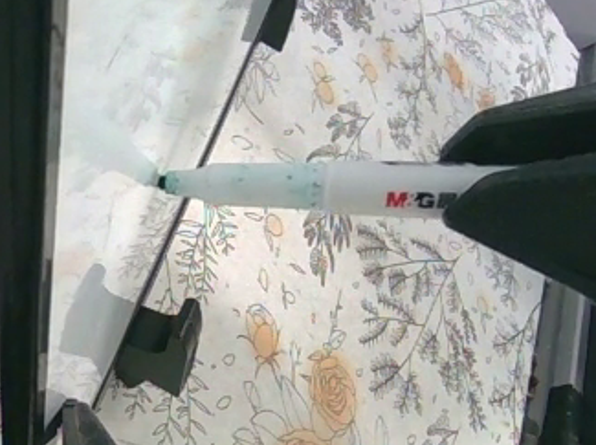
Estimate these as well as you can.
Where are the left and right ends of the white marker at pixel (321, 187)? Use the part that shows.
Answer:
(160, 183) and (502, 191)
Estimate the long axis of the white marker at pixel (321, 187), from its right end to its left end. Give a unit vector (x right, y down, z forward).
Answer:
x=-0.99, y=-0.06, z=0.16
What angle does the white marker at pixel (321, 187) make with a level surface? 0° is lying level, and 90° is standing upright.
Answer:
55°
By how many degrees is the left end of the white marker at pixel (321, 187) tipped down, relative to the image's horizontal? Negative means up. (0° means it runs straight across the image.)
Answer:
-1
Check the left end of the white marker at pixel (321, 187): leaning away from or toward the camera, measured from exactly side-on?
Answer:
away
